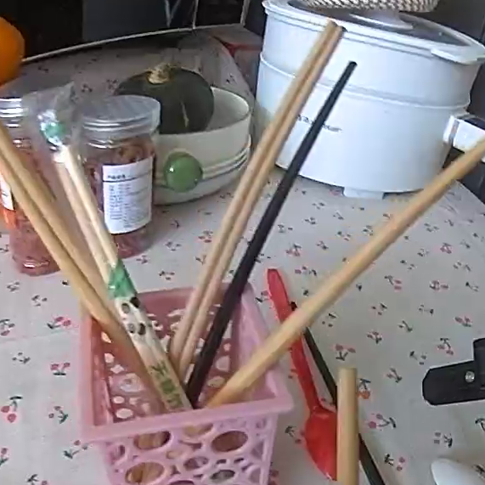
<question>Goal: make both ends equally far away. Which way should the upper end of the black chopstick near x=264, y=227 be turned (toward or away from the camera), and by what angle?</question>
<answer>turn it 11° toward the camera</answer>
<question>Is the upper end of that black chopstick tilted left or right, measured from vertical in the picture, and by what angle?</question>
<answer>26° right</answer>
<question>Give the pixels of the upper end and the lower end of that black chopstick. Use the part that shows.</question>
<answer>x=353, y=61 and x=188, y=402</answer>
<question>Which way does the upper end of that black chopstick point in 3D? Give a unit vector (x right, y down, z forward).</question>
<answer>x=0.41, y=-0.90, z=0.13</answer>
